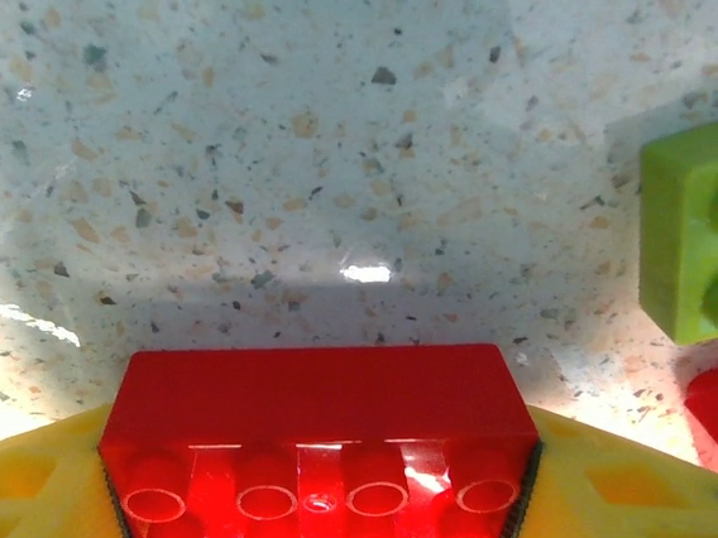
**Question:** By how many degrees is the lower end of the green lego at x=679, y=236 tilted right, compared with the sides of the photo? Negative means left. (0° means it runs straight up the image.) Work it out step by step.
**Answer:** Ends: lower x=680, y=344; upper x=678, y=128
Result: 0

